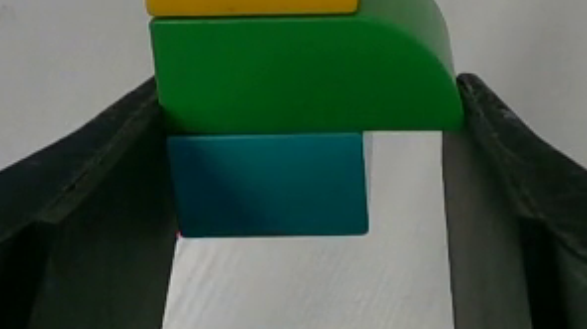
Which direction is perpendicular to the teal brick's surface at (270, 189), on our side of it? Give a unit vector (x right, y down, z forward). x=-0.10, y=0.48, z=-0.87
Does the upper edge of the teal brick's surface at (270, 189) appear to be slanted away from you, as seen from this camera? Nope.
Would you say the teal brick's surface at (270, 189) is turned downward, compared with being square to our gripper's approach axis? Nope.
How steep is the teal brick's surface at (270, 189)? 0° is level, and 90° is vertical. 33°.
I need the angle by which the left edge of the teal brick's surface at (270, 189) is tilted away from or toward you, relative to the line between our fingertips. 3° away from me.
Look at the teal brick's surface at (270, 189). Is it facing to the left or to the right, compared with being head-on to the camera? To the left.
